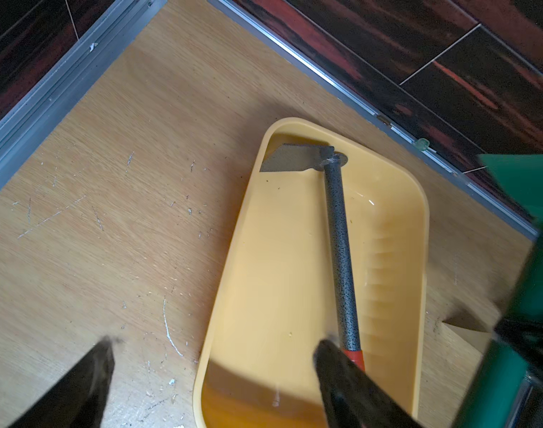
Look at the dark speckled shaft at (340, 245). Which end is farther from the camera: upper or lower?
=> the upper end
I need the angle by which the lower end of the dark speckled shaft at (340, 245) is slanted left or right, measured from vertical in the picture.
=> 6 degrees right
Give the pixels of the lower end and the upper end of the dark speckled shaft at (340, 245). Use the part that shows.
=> (351, 350) and (330, 150)
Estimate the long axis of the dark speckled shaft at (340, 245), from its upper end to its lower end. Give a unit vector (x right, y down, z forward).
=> (0.04, 0.97, -0.25)
